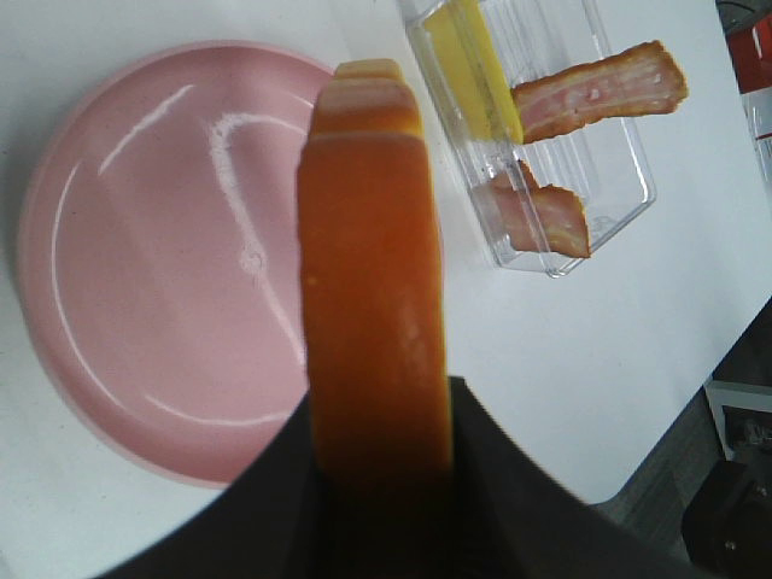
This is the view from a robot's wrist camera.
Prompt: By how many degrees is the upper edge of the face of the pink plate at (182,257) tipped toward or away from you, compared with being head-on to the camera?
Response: 5° away from me.

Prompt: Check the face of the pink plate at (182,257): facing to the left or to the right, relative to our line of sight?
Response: To the right.

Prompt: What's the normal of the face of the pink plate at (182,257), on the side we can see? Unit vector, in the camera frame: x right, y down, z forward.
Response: [0.60, -0.05, -0.80]

